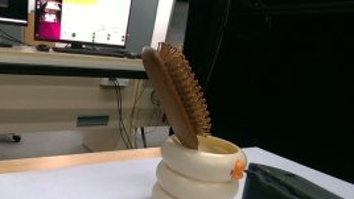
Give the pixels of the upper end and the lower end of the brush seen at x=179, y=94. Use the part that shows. x=158, y=41 and x=200, y=147
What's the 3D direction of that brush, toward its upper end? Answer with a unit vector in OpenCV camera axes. [-0.37, -0.90, -0.24]
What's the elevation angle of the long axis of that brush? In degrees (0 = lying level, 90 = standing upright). 57 deg
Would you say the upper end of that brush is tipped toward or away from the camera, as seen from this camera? Toward
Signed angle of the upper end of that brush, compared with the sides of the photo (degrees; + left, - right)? 22
